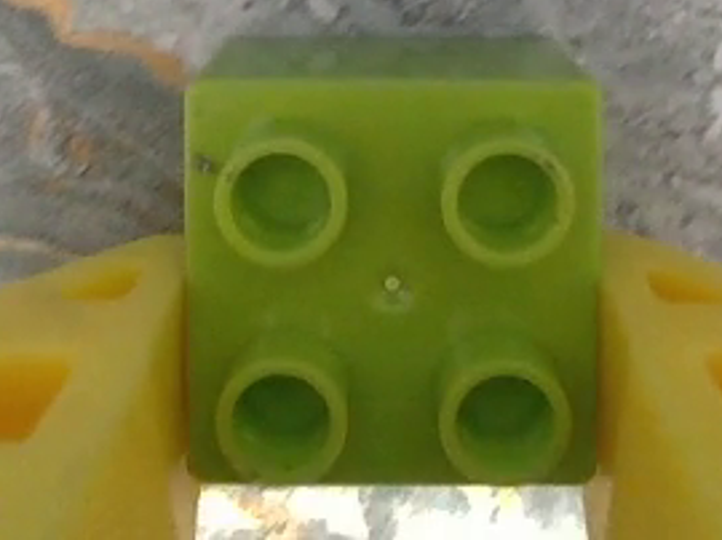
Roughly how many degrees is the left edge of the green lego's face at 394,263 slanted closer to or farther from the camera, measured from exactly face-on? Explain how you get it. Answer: Normal (right, down, forward): [-0.06, 0.38, -0.92]
Result: farther from the camera by 2°
